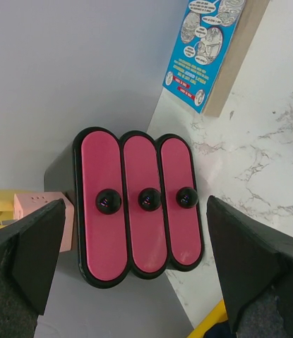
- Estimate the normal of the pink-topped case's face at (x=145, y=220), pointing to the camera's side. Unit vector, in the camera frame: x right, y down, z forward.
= x=0.51, y=-0.21, z=-0.83
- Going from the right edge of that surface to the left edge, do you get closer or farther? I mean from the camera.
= Closer
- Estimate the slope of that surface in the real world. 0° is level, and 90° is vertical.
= 90°
